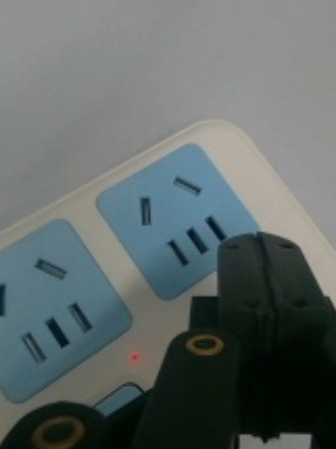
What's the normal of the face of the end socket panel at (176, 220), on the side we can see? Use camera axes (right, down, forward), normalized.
[0.10, -0.31, -0.95]

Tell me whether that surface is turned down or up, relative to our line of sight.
Up.

